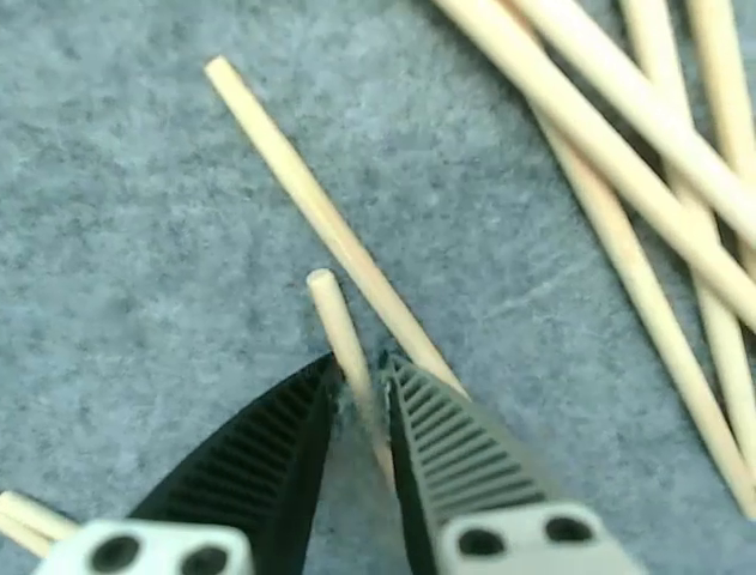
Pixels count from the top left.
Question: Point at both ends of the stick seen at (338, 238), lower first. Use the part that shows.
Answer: (455, 400) and (211, 61)

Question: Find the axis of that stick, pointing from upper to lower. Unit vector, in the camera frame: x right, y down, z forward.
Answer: (0.55, 0.76, 0.35)

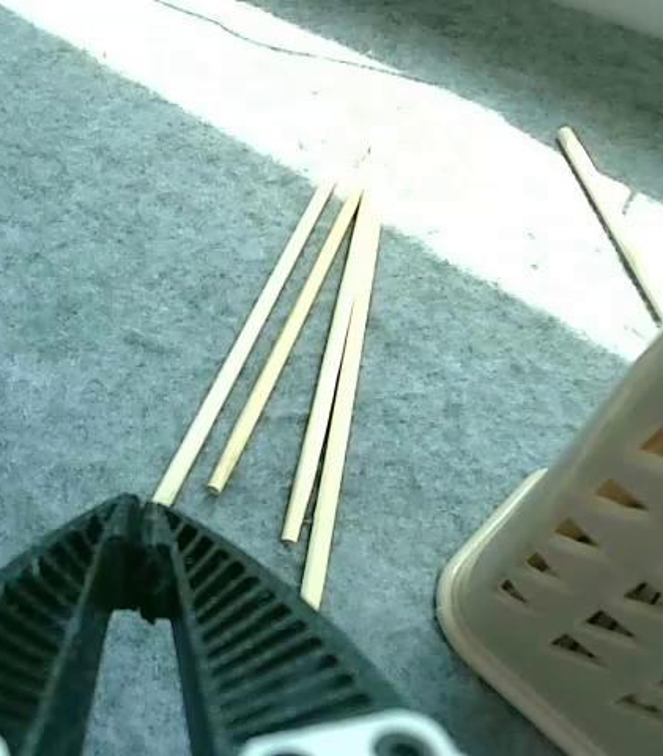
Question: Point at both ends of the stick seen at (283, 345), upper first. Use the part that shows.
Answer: (358, 190) and (213, 492)

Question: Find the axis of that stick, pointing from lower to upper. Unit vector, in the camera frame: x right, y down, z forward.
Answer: (0.29, -0.72, 0.63)

